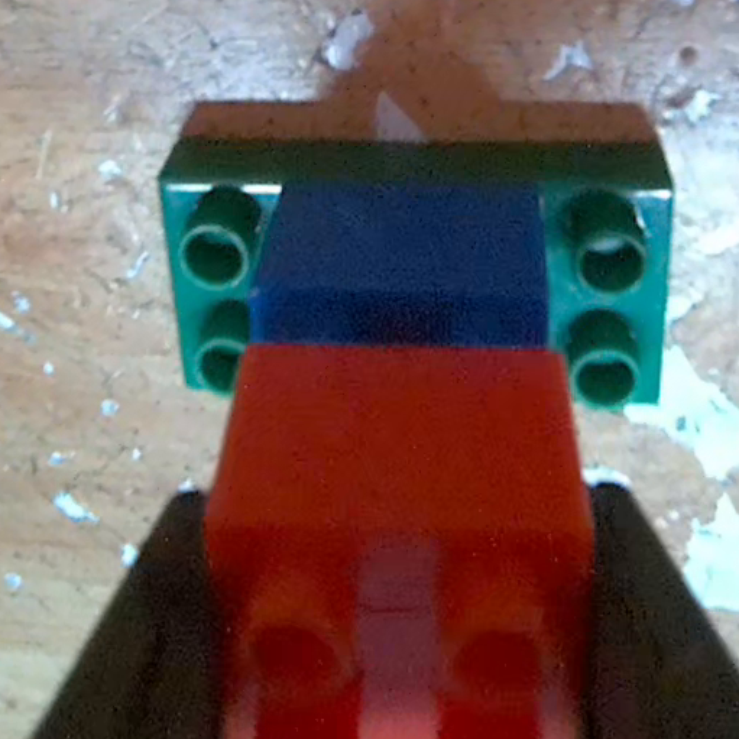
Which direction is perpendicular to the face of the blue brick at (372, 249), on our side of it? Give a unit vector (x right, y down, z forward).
[0.01, -0.80, -0.59]
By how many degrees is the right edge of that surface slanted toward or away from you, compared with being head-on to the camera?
1 deg away
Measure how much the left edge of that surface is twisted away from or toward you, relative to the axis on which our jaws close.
1 deg toward
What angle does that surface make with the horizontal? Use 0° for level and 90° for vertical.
85 deg
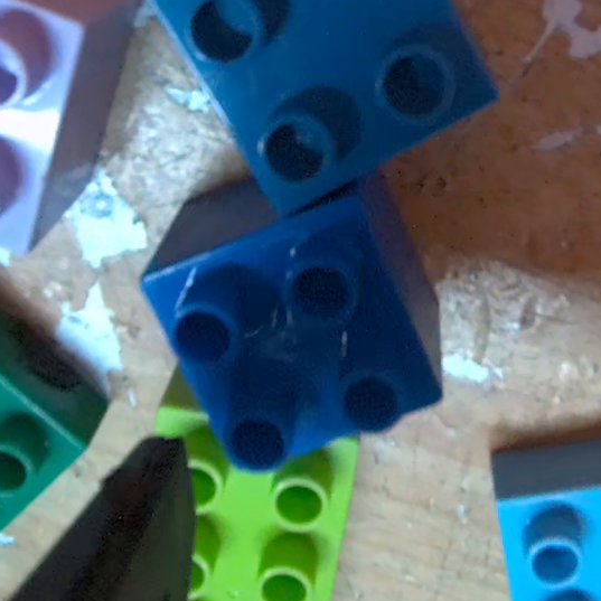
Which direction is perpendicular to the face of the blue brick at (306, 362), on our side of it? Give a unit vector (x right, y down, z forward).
[-0.26, 0.44, -0.86]
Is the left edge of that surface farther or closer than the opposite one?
farther
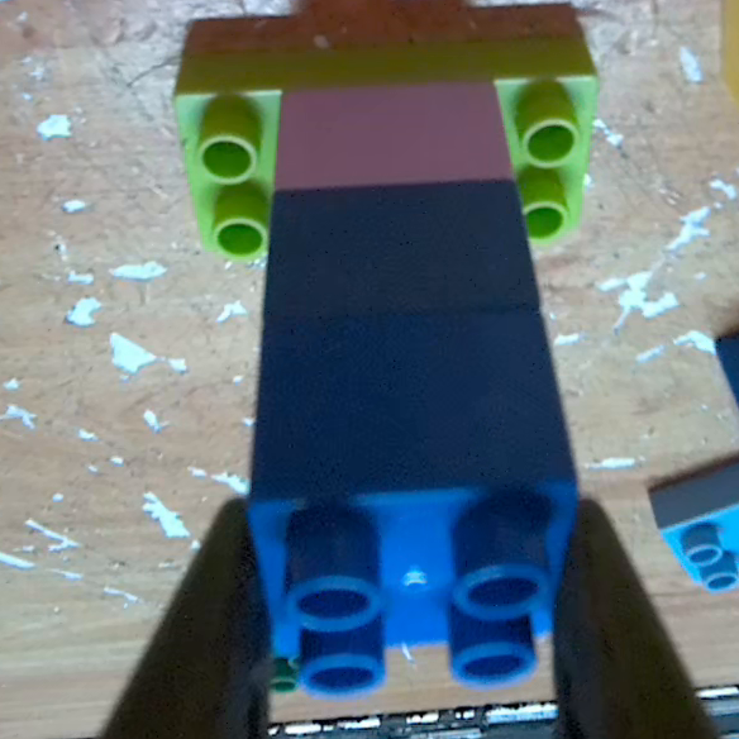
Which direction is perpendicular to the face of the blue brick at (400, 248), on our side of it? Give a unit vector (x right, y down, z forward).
[-0.04, -0.57, -0.82]
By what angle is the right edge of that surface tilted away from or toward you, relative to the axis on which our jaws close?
0 deg
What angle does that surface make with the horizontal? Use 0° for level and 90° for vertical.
90 deg
